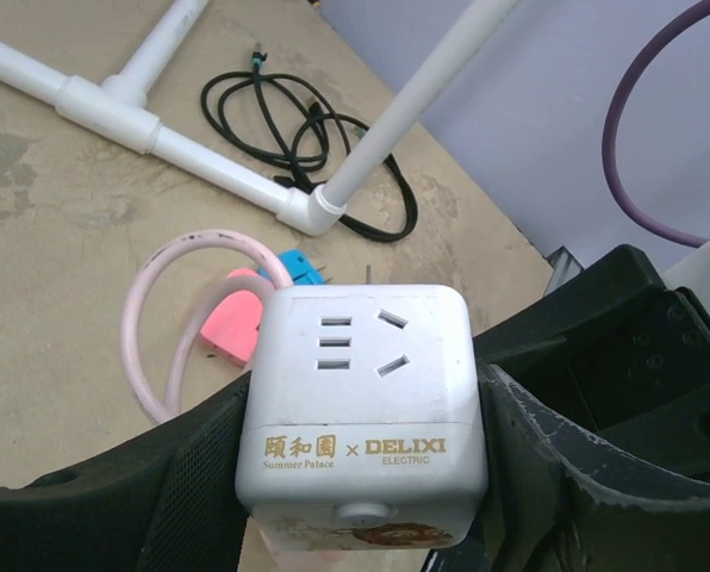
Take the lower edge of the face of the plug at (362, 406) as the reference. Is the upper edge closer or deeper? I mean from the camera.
Deeper.

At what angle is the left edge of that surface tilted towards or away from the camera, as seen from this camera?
1 deg away from the camera.

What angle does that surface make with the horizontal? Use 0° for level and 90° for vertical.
33 deg.

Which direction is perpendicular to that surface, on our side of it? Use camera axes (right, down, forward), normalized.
(-0.02, -0.54, -0.84)

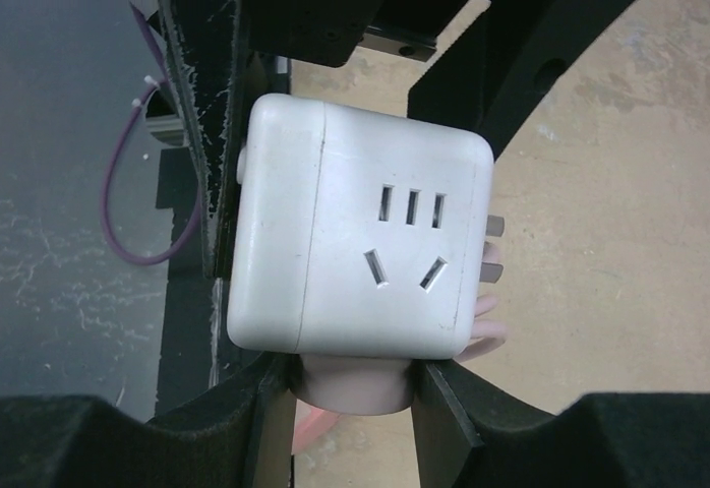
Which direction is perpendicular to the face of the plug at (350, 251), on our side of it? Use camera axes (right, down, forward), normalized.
(0.25, 0.04, -0.97)

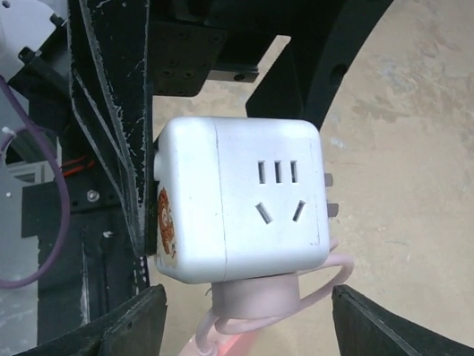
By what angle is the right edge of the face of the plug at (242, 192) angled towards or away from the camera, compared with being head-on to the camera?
20 deg away from the camera.

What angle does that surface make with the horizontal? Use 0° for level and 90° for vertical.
29 deg.

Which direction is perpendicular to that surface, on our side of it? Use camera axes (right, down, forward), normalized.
(0.32, -0.16, -0.93)

